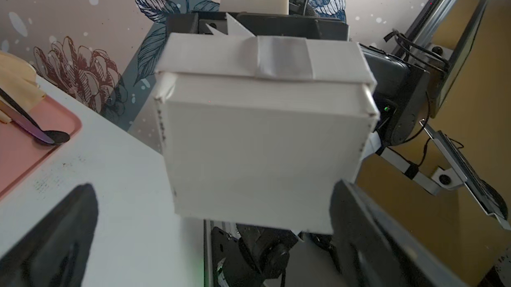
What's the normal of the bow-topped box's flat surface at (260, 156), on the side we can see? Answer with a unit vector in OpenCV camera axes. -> [0.00, 0.75, -0.67]
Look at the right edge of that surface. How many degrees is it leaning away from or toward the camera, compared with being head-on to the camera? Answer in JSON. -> {"direction": "away", "degrees": 1}
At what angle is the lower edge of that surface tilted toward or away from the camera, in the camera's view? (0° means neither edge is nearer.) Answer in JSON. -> {"direction": "away", "degrees": 50}
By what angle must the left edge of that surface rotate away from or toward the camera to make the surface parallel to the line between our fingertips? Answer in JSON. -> {"turn": "toward", "degrees": 7}
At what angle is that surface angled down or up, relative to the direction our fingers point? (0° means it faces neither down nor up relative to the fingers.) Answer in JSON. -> {"direction": "down", "degrees": 2}
